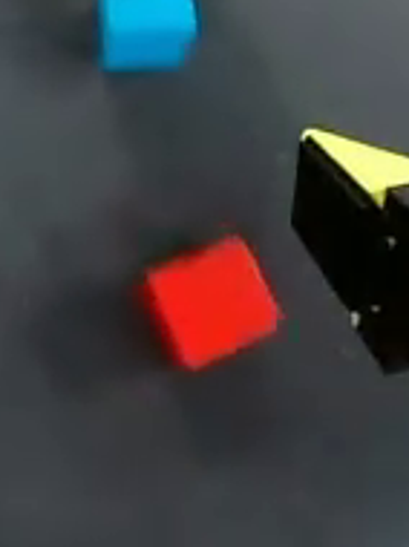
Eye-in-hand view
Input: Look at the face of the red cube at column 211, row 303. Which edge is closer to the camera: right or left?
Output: Left.
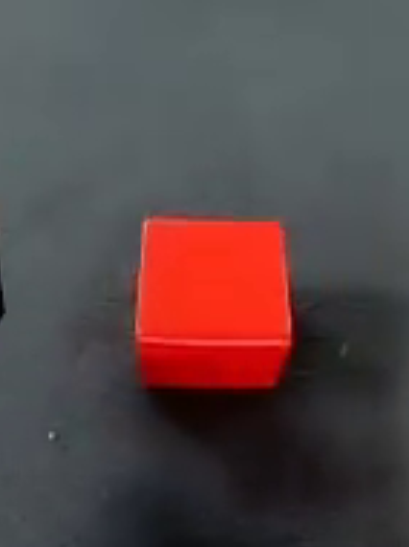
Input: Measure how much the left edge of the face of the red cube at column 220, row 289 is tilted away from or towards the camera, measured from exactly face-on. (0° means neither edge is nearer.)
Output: Towards by 3 degrees.
